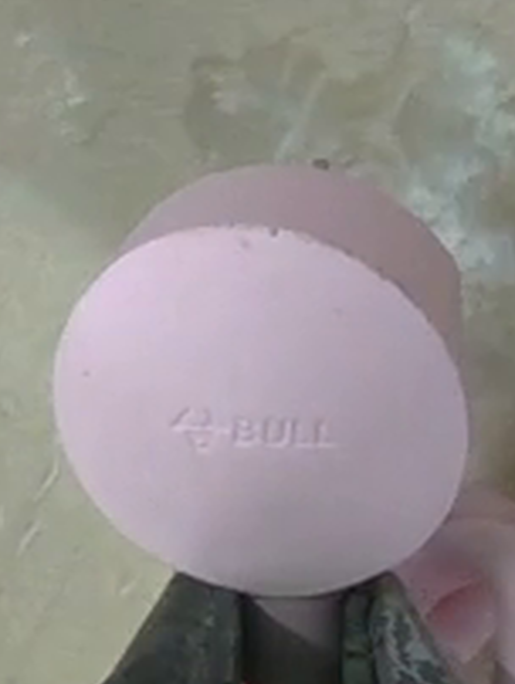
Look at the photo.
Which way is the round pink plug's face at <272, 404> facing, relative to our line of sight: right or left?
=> Left.
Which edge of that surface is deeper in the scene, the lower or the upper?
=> The lower edge.
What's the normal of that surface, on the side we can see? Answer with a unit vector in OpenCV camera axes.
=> (-0.30, 0.22, -0.93)
